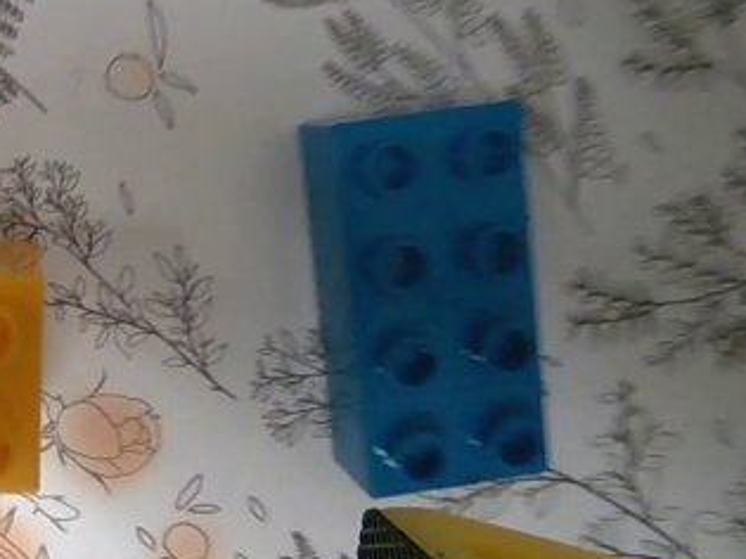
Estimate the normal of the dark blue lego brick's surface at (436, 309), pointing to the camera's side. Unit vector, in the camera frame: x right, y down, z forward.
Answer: x=0.33, y=0.15, z=-0.93
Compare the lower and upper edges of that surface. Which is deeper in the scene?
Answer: The lower edge
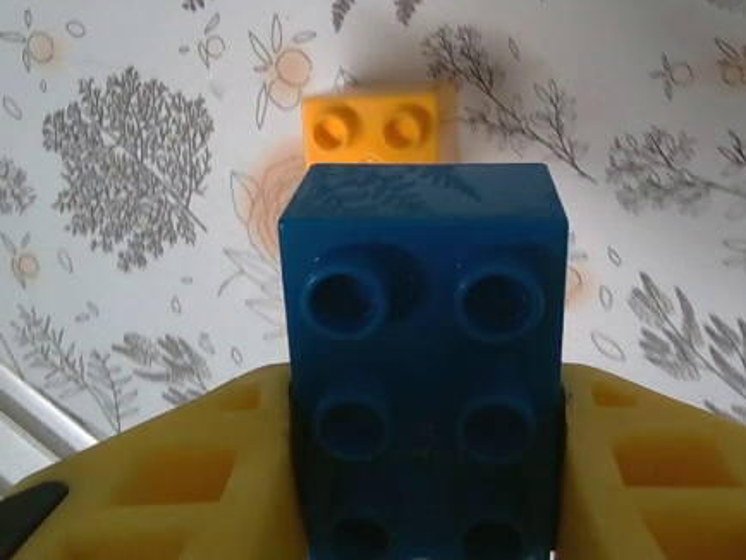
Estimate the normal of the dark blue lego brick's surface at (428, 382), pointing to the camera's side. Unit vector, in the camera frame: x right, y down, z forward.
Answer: x=-0.14, y=0.33, z=-0.93
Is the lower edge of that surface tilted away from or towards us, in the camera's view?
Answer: Away from us
